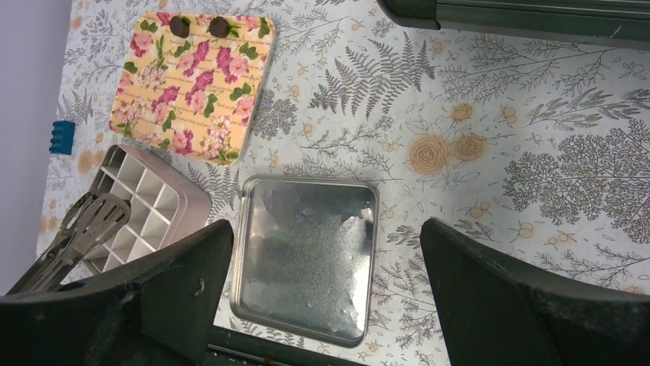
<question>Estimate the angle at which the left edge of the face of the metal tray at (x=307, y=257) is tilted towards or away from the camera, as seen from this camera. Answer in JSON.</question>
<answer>{"direction": "away", "degrees": 27}</answer>
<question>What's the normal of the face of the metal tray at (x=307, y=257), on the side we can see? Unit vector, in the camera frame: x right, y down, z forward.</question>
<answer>(-0.41, -0.11, -0.90)</answer>
